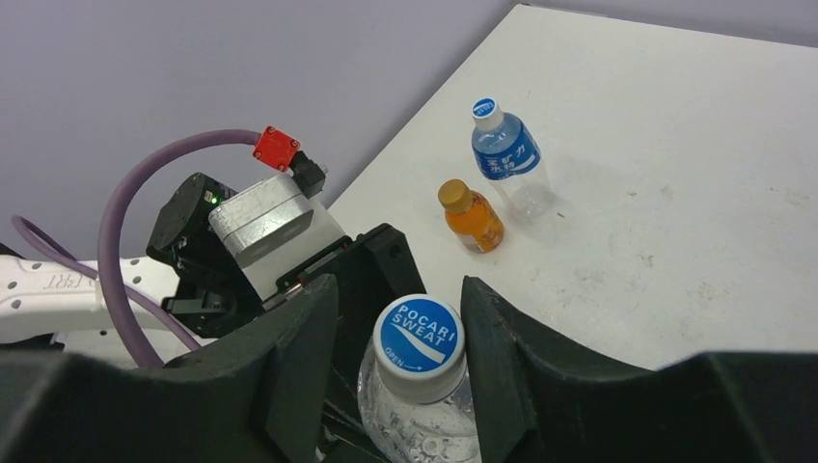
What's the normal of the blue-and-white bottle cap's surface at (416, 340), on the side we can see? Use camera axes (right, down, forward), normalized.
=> [-0.12, -0.51, -0.85]
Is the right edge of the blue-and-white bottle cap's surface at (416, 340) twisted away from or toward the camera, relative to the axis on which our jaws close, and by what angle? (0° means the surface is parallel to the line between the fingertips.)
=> toward the camera by 7 deg
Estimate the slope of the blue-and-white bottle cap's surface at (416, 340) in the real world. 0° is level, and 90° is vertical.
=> 22 deg
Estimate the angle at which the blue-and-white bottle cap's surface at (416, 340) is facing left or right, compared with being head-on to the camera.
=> left by 6 deg
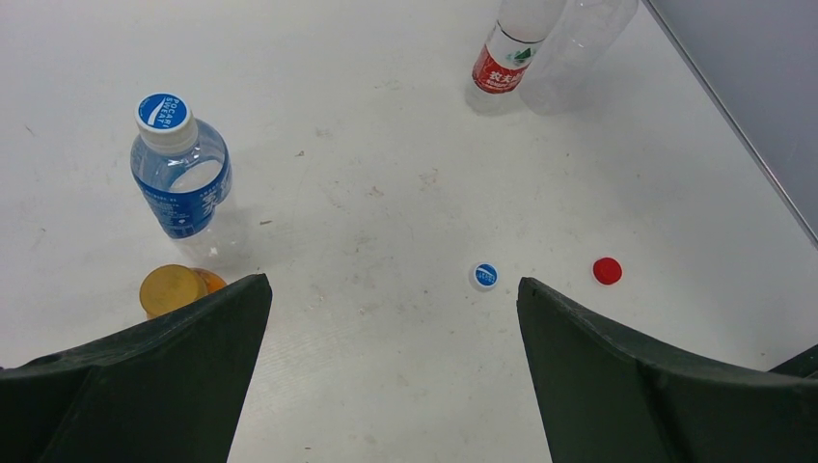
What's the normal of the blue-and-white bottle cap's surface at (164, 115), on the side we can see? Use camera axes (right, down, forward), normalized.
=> [0.30, -0.34, -0.89]
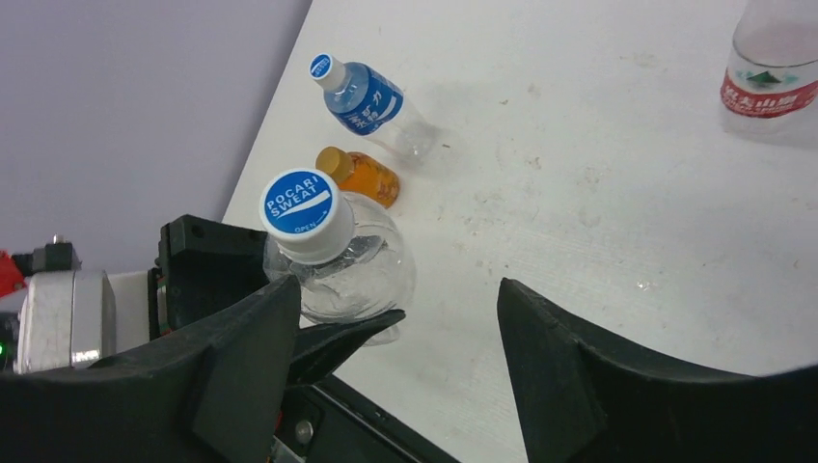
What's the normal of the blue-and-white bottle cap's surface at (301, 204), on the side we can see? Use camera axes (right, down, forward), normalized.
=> [-0.03, -0.35, -0.94]
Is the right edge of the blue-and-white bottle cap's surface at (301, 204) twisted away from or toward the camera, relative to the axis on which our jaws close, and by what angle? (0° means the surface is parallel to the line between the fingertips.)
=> toward the camera by 2 deg
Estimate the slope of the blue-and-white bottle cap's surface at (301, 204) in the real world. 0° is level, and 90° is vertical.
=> 28 deg
